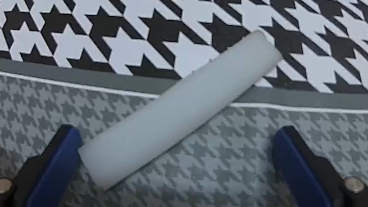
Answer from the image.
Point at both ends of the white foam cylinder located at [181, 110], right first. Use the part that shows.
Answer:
[270, 40] and [89, 174]
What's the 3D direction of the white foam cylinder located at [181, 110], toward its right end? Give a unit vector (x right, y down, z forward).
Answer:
x=0.78, y=-0.58, z=0.24
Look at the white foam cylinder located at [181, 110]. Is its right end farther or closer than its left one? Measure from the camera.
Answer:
farther
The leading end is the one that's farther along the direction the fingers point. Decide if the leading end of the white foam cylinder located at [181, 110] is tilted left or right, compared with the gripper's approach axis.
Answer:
right
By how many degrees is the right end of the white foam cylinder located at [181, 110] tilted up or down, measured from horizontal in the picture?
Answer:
36 deg up
